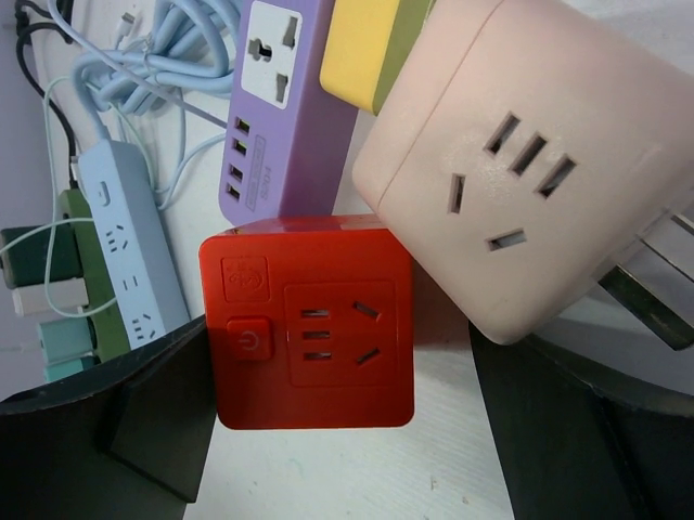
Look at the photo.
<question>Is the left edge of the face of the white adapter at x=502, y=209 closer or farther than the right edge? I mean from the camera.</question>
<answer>farther</answer>
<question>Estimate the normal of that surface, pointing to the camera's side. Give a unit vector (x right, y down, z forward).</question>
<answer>x=-0.72, y=0.17, z=-0.68</answer>
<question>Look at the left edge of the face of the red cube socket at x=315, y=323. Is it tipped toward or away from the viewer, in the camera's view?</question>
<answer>away from the viewer</answer>
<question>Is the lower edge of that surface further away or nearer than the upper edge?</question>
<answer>further away</answer>
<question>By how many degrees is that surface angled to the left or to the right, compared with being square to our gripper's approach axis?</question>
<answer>7 deg to the left</answer>
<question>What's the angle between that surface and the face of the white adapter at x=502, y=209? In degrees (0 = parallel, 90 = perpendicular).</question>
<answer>39 deg</answer>
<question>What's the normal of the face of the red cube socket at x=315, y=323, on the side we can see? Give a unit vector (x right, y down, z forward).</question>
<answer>x=-0.12, y=0.17, z=-0.98</answer>
